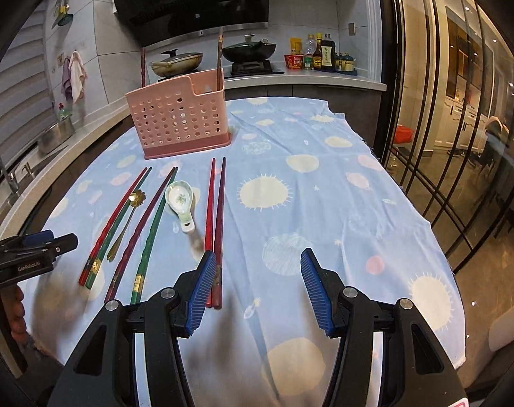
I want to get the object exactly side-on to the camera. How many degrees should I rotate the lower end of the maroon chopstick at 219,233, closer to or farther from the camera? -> Turn it 47° farther from the camera.
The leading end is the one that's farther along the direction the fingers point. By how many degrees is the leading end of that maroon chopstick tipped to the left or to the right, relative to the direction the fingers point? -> 6° to the left.
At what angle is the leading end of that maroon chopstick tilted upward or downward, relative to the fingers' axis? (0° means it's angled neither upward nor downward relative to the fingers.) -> 28° upward.
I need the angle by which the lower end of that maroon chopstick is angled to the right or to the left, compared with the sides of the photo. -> 2° to the left.
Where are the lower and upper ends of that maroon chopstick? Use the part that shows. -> 217,309 and 224,157
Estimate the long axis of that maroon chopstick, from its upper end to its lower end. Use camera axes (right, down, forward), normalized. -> (0.09, 0.66, -0.74)
